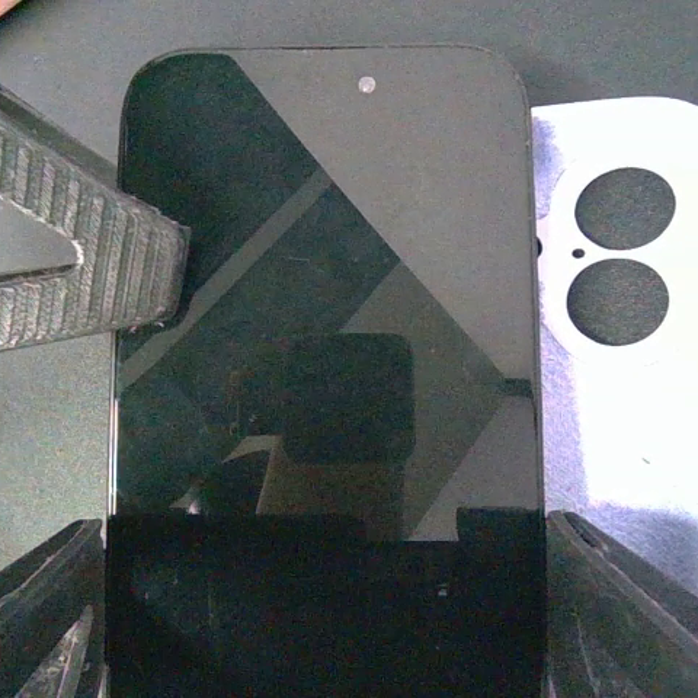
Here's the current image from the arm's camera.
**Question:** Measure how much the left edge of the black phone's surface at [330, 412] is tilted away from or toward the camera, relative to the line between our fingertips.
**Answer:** 3 deg away

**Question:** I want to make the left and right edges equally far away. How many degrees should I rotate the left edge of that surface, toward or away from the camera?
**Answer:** Turn it 2 deg toward the camera

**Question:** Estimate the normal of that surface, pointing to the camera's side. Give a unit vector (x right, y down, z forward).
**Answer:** x=-0.01, y=-0.13, z=-0.99

